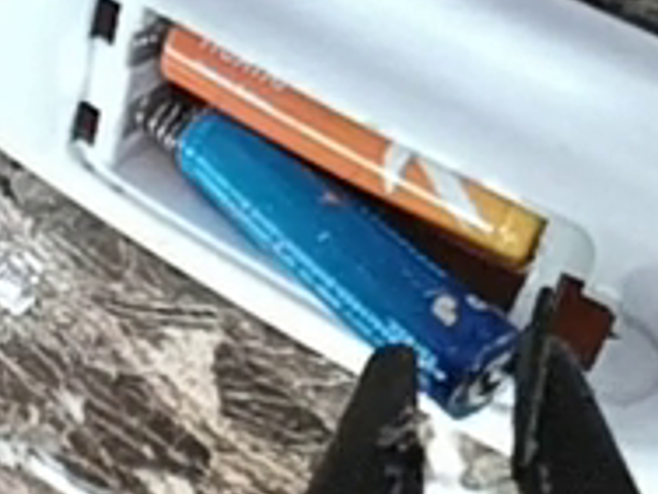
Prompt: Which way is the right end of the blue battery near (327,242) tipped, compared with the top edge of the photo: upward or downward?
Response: Downward

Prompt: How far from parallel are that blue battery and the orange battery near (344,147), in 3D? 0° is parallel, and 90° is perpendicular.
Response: 13 deg

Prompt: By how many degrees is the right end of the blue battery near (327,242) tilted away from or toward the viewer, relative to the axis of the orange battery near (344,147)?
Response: Toward the viewer by 10 deg

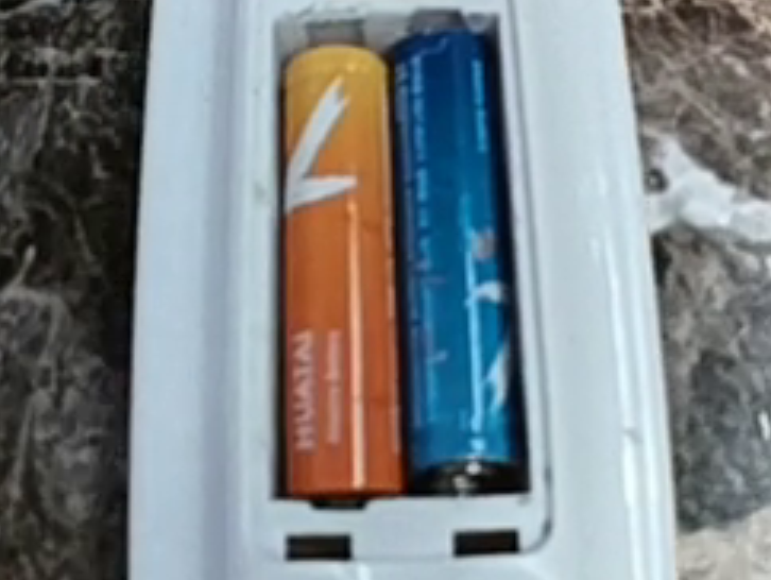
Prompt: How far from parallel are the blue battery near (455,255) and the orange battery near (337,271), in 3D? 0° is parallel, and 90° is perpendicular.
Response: 1 deg

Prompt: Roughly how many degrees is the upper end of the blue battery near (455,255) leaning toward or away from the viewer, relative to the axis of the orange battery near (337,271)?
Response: Away from the viewer by 1 deg

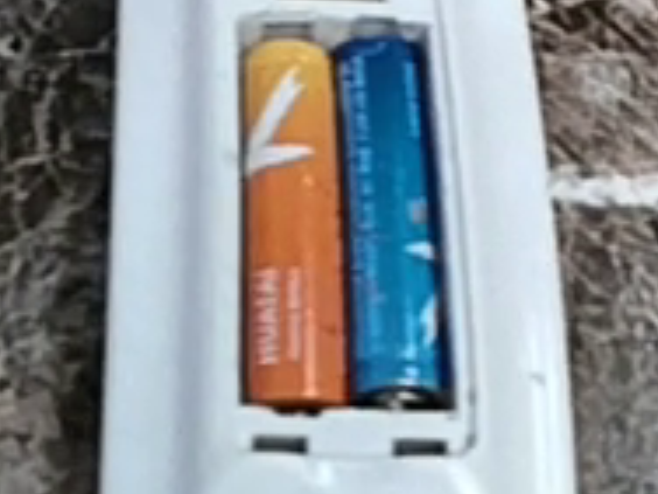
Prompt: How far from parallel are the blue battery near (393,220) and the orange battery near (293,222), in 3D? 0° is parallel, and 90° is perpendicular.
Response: 1 deg

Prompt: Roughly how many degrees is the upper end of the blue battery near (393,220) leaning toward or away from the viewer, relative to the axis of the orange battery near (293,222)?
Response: 0 deg

